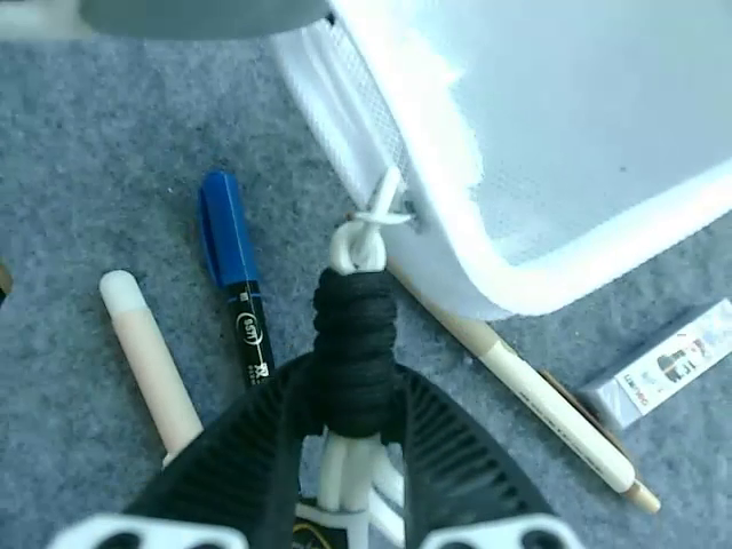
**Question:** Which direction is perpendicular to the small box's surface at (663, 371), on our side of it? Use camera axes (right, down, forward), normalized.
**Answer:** [0.04, -0.23, -0.97]

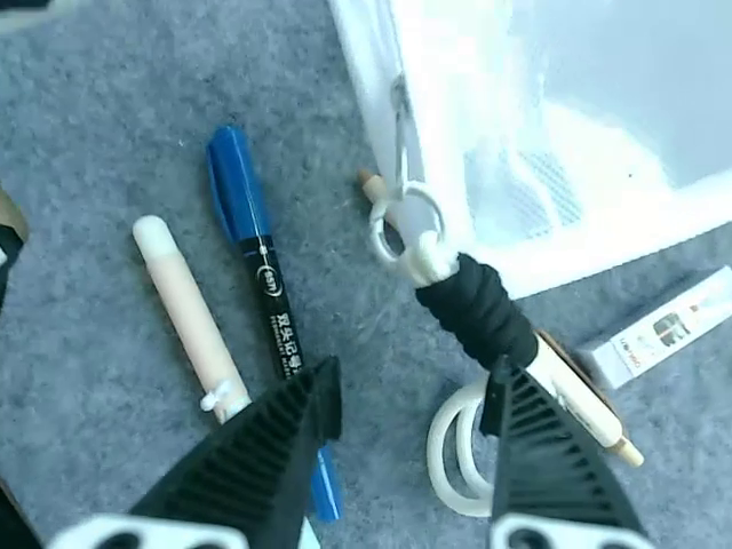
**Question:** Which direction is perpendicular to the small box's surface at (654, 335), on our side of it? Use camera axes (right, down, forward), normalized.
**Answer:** [0.03, -0.12, -0.99]

